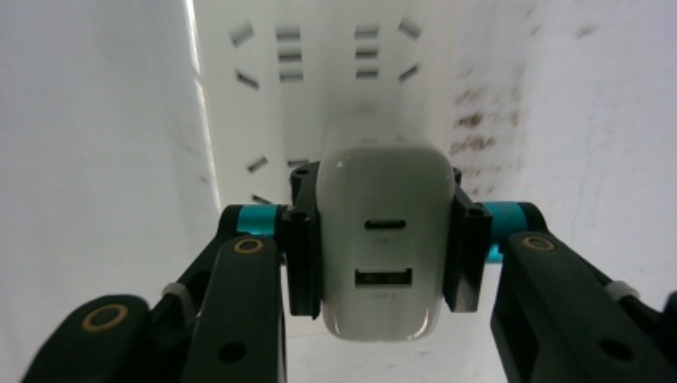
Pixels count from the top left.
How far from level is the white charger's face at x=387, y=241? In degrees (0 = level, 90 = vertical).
4°
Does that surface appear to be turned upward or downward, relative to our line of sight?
downward
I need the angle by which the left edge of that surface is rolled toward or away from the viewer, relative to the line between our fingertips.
2° toward the viewer
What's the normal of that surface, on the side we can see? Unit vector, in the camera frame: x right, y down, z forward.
x=0.04, y=0.29, z=-0.96
